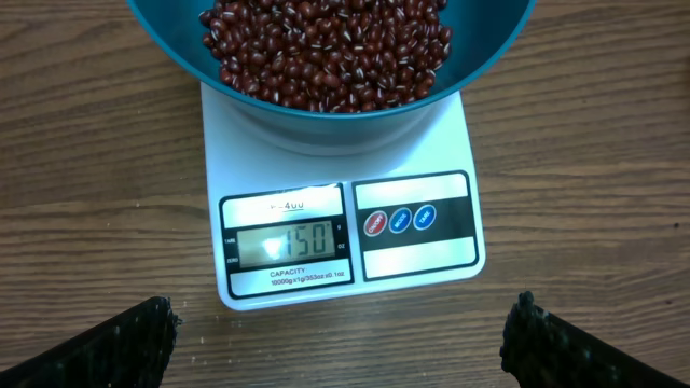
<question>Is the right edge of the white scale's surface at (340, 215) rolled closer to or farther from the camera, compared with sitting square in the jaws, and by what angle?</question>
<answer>5° farther.</answer>
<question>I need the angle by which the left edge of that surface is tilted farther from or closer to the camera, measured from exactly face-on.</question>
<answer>4° closer.</answer>
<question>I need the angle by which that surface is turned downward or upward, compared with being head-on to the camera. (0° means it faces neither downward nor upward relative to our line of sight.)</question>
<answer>1° up.</answer>
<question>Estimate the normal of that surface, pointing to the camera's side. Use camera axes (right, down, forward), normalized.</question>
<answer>x=0.09, y=-0.08, z=-0.99</answer>
